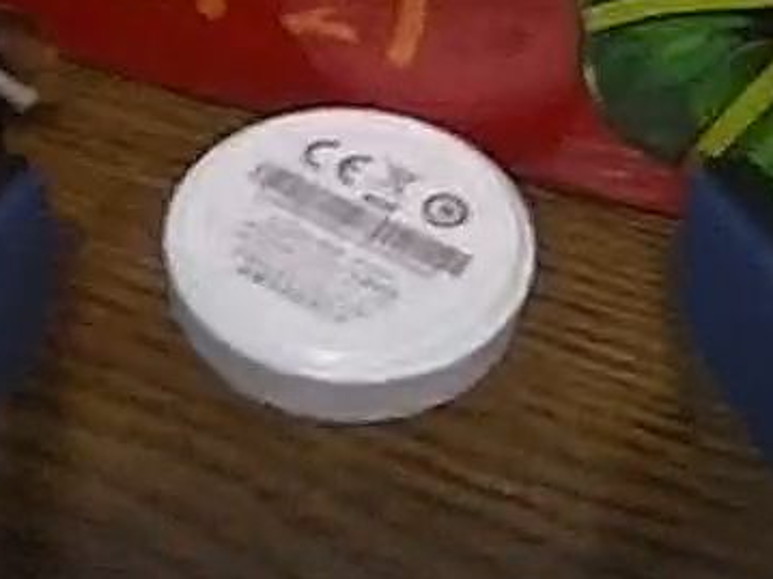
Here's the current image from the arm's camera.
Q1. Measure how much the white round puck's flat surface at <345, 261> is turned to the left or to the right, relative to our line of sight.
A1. 2° right

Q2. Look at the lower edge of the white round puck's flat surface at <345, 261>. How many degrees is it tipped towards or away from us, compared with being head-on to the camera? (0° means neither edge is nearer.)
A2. 38° towards

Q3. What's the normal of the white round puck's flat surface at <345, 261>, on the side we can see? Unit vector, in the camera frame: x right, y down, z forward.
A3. (0.05, -0.60, -0.80)

